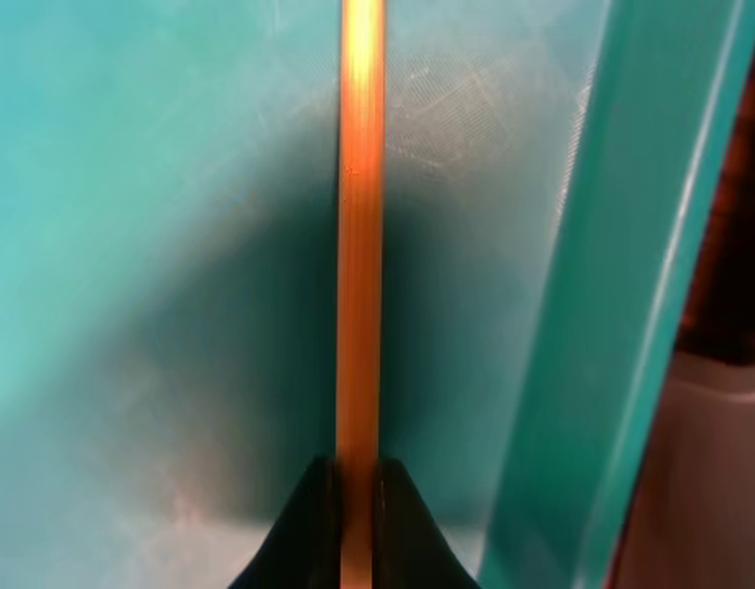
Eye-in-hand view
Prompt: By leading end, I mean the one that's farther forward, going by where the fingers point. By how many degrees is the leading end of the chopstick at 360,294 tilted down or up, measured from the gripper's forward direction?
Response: up by 69°

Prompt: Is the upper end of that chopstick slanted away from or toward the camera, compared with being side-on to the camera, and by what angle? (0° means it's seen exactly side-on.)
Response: toward by 5°

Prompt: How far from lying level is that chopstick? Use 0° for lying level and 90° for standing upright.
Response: 4°

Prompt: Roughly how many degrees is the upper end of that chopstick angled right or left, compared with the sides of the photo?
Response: right by 1°

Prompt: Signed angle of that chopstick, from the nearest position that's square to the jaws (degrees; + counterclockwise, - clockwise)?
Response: -1

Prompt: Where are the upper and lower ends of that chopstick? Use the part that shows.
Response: 364,0 and 355,588

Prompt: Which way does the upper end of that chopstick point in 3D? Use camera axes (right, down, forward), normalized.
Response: x=0.02, y=-1.00, z=-0.06

